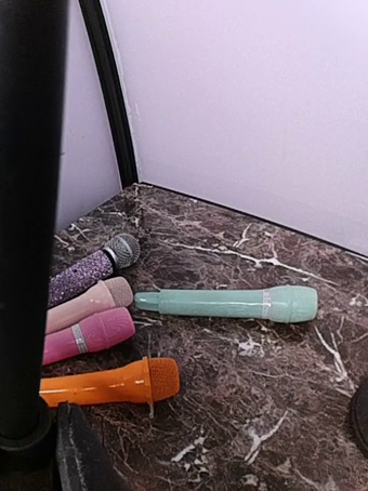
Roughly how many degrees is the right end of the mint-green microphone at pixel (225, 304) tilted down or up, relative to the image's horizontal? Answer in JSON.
{"direction": "down", "degrees": 2}
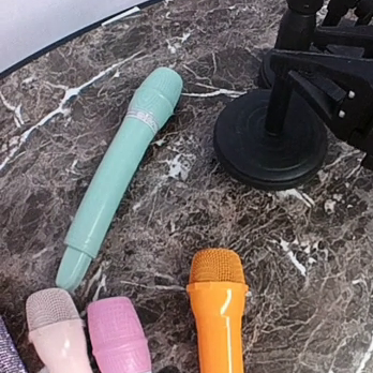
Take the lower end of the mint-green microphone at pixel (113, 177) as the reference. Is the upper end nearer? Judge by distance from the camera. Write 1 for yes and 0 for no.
0
